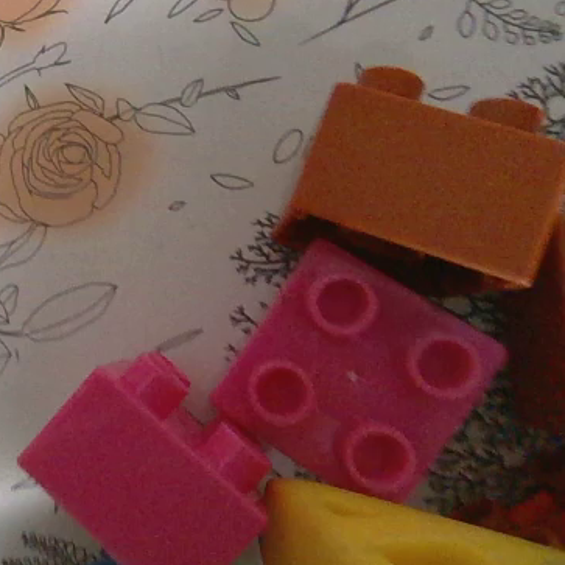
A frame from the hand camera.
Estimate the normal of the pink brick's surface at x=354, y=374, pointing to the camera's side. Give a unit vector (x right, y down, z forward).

x=0.16, y=-0.14, z=-0.98

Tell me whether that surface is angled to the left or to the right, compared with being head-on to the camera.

right

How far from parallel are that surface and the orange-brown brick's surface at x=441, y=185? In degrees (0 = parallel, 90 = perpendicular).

6°

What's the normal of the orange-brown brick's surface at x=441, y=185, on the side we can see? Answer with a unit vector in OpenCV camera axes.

x=0.10, y=-0.07, z=-0.99

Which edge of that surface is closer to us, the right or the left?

left

